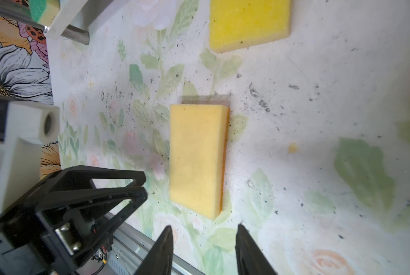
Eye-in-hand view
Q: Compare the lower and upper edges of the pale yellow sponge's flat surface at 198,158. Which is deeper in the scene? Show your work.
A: Normal (right, down, forward): x=-0.57, y=0.08, z=-0.82
Result: The lower edge.
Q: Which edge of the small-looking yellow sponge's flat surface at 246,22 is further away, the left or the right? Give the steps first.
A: Normal (right, down, forward): x=-0.58, y=0.04, z=-0.82
Result: The left edge.
